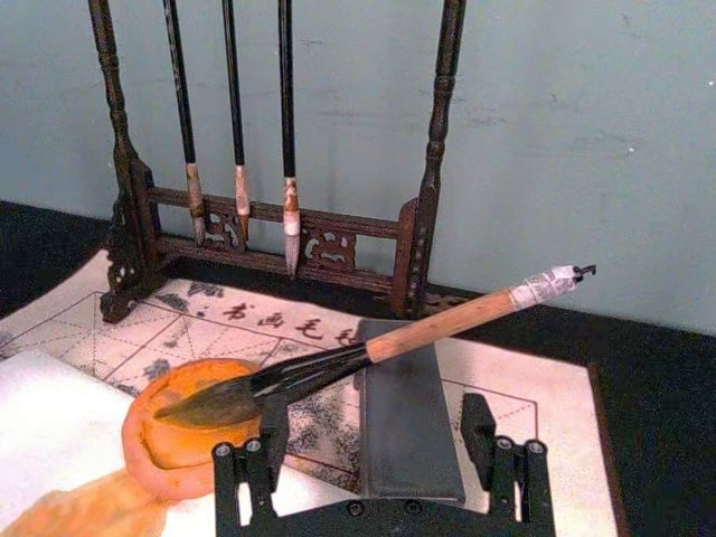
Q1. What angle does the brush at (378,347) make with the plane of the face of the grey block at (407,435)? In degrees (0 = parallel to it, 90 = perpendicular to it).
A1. 25 degrees.

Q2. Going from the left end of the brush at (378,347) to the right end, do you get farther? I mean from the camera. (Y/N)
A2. N

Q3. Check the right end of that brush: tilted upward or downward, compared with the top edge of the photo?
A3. Up.

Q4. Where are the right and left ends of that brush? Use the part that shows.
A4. (596,269) and (158,425)

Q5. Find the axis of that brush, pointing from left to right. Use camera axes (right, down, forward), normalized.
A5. [0.91, -0.36, -0.20]

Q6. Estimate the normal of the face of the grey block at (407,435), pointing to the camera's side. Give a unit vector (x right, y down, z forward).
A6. [0.00, -0.88, -0.47]

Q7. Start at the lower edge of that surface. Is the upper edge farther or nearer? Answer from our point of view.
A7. Farther.

